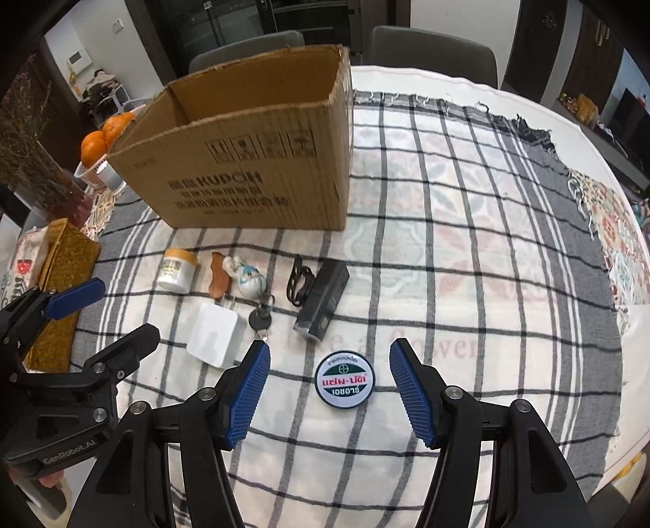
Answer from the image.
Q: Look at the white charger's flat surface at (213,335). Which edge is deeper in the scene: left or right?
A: the left edge
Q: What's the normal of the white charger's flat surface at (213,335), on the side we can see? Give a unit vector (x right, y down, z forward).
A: x=-0.12, y=-0.42, z=-0.90
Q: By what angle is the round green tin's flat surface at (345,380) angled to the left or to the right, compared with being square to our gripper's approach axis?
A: to the left by 7°
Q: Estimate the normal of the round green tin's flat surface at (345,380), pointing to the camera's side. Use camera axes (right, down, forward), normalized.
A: x=-0.11, y=-0.42, z=-0.90
